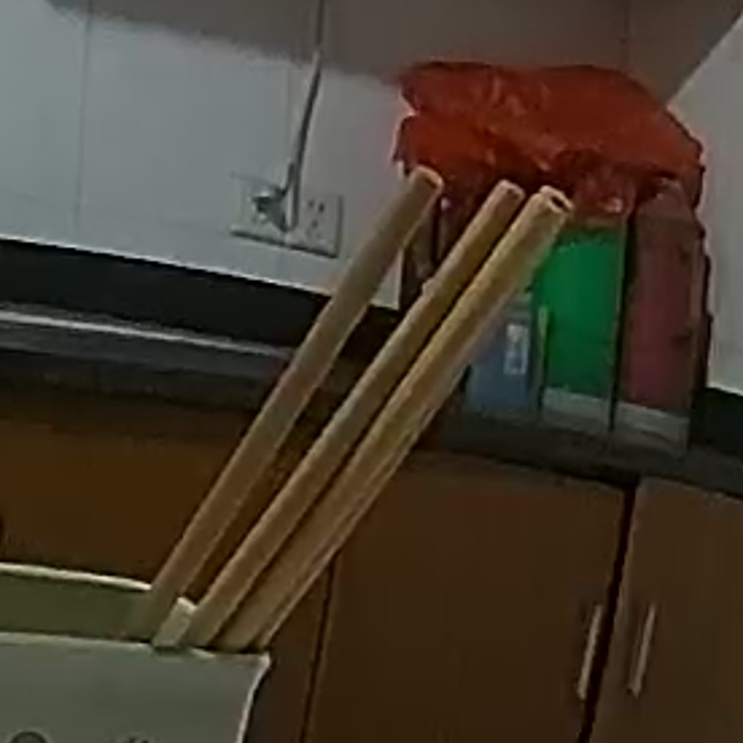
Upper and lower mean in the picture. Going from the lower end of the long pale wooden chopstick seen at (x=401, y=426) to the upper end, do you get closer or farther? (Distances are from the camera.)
closer

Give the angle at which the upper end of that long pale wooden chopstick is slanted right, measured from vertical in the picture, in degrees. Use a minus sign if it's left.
35

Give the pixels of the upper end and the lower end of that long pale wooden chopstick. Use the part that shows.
(x=559, y=193) and (x=232, y=656)

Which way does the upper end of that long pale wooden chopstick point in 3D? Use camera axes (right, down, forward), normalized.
(0.58, -0.80, -0.17)

